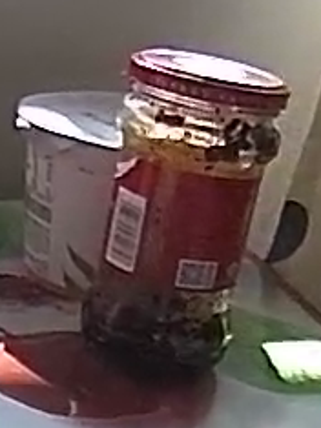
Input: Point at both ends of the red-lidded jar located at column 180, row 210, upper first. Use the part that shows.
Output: column 218, row 55 and column 142, row 366
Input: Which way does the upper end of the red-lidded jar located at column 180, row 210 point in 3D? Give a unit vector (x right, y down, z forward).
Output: [0.22, -0.93, -0.28]
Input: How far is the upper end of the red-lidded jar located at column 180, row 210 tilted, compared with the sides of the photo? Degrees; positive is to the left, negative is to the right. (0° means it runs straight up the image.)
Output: -14
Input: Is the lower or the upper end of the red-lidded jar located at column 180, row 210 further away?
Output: The lower end
